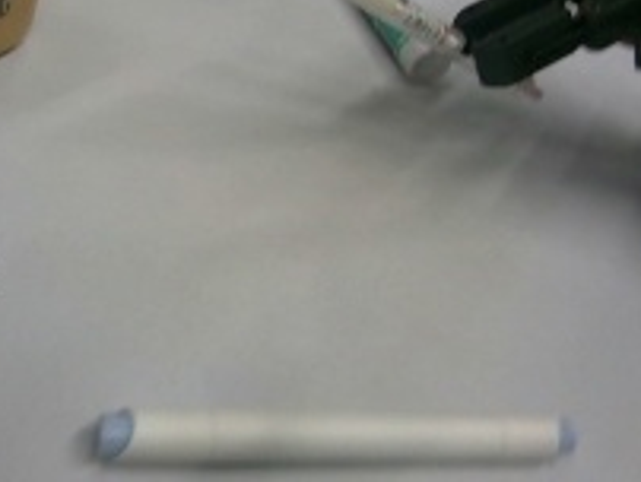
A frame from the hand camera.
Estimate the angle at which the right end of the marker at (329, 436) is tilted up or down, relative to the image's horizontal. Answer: Down by 1 deg.
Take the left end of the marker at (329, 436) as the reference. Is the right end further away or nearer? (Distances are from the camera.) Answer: Further away.
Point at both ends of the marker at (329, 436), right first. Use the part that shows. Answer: (576, 442) and (99, 429)
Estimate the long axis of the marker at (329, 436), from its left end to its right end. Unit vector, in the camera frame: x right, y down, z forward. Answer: [0.90, 0.10, 0.42]
